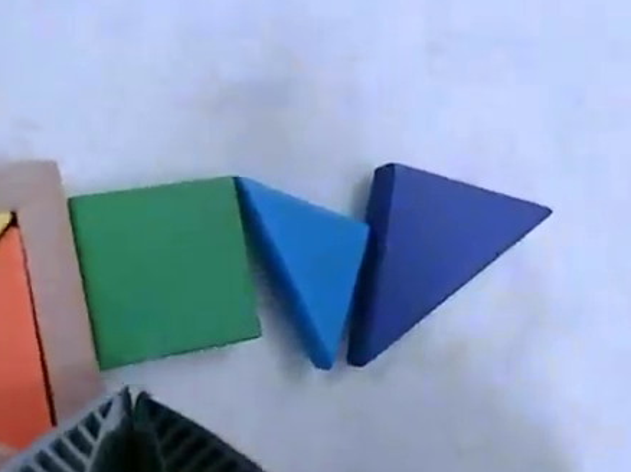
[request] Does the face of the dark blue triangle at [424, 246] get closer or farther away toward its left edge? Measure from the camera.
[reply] Closer
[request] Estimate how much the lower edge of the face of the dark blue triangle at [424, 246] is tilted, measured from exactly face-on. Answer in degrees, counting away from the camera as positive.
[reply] -3
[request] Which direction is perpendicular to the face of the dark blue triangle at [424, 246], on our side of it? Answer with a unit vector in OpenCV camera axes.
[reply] [0.44, -0.06, -0.89]
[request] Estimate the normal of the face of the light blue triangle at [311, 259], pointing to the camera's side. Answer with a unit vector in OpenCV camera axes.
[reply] [0.48, -0.08, -0.87]
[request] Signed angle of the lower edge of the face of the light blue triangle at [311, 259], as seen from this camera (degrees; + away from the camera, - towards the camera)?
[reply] -3
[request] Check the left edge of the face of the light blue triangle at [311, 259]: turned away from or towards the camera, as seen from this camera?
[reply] Towards
